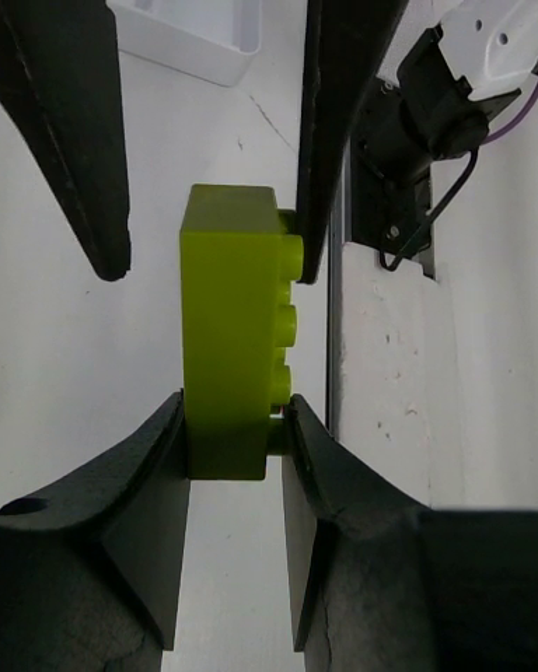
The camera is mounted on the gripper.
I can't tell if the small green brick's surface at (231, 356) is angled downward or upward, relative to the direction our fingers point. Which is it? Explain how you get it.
Normal (right, down, forward): (0.04, 0.53, -0.85)
Fingers: (0.00, -0.77, 0.64)
Result: Up.
